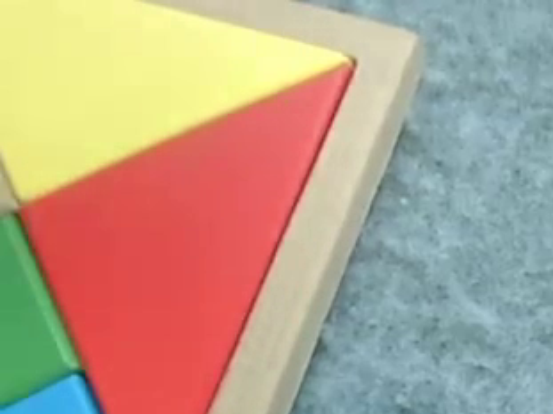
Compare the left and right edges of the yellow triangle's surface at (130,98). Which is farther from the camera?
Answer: The left edge.
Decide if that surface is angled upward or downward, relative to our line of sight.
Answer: Upward.
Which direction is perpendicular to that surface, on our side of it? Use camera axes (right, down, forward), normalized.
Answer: (-0.29, -0.47, -0.83)
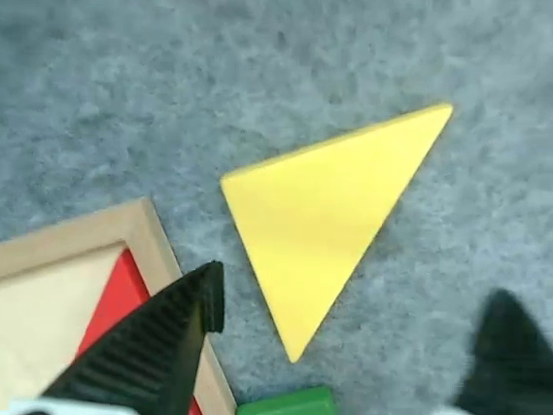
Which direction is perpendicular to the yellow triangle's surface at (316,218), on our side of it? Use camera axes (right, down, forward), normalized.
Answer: (-0.04, 0.31, -0.95)
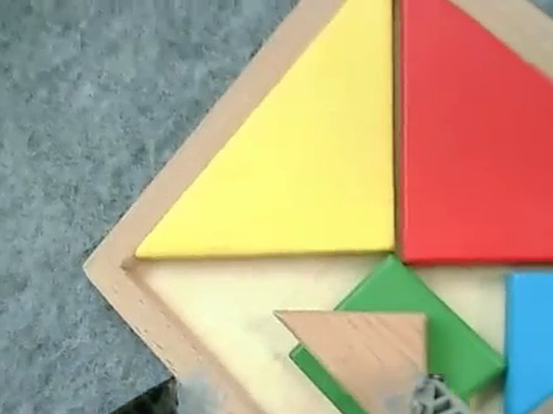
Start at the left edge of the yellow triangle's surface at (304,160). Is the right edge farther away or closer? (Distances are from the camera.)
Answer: Closer.
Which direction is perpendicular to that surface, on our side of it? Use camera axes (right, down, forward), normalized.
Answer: (-0.23, -0.16, -0.96)
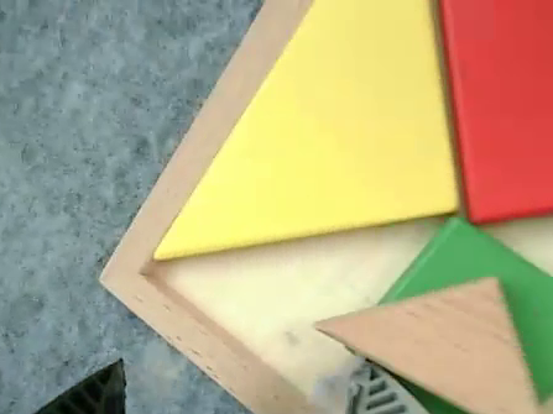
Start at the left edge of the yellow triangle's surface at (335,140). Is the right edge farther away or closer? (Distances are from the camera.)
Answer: Closer.
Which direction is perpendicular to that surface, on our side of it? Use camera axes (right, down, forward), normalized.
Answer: (-0.23, -0.05, -0.97)
